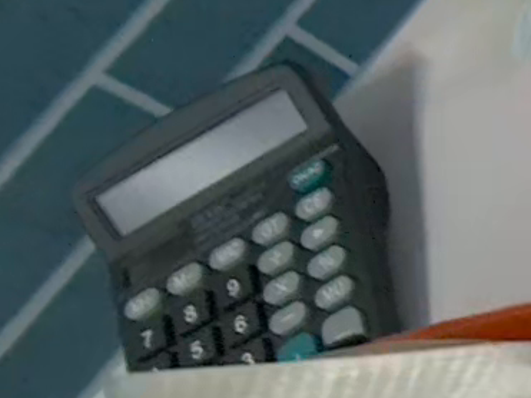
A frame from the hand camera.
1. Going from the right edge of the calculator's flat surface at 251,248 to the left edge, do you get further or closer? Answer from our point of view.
further
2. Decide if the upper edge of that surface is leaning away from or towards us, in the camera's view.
away
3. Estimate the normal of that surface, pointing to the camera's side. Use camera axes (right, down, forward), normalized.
[-0.76, -0.30, -0.58]
